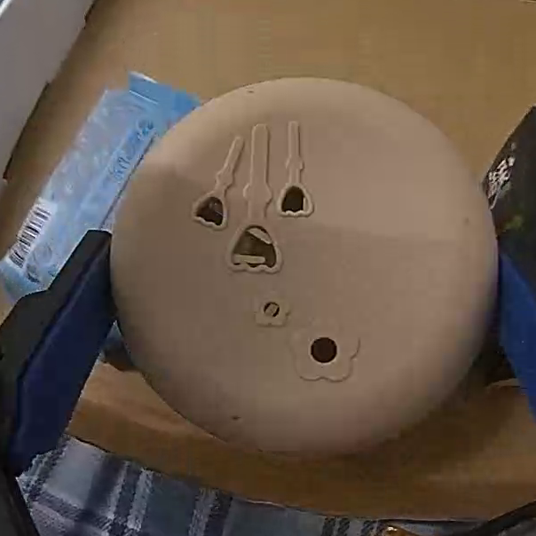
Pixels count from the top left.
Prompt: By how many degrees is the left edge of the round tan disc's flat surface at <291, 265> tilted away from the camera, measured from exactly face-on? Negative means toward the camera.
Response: 3

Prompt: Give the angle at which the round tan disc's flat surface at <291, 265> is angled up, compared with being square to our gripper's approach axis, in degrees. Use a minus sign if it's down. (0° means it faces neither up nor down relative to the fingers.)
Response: 42

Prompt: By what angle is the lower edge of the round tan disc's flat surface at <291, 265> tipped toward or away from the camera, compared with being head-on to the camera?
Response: 10° toward

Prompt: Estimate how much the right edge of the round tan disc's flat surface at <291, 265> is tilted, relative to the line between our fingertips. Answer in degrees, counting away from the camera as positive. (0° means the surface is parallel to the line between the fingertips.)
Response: -2

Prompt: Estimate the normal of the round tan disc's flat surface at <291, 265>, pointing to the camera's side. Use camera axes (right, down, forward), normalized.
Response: (-0.09, -0.16, -0.98)

